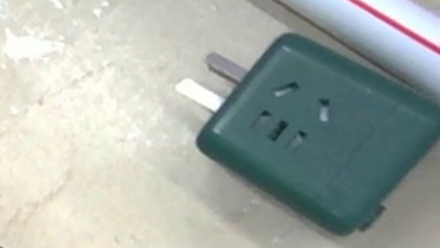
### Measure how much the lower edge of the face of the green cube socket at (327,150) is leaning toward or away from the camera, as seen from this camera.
Toward by 6°.

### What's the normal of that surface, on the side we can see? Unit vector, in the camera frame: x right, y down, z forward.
(-0.06, -0.13, -0.99)

